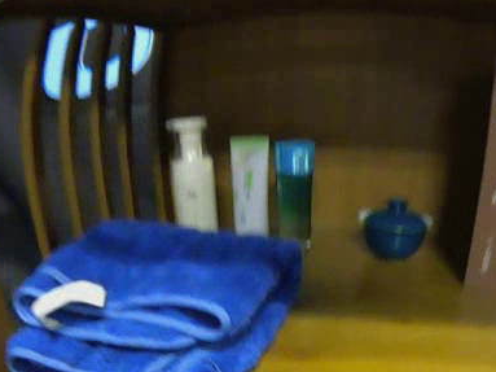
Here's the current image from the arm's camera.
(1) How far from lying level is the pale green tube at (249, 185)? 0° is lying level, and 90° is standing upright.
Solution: 81 degrees
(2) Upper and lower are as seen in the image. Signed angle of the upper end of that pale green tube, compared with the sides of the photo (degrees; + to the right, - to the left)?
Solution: -1
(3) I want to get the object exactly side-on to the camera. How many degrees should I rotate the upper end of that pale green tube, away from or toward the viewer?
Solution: turn it away from the viewer by 4 degrees
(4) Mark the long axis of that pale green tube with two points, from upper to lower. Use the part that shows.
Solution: (249, 135) and (251, 235)
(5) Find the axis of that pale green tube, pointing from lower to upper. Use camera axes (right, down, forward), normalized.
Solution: [-0.05, -1.00, -0.06]
